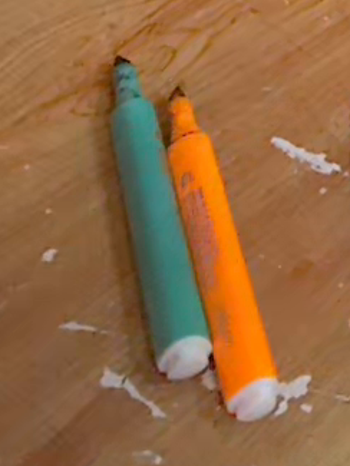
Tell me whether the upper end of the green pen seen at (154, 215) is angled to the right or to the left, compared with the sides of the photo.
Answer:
left
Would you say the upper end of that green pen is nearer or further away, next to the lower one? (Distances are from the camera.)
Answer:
further away
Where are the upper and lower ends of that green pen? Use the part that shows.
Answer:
(121, 57) and (188, 378)
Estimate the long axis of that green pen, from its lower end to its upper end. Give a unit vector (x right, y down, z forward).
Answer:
[-0.22, -0.80, 0.55]
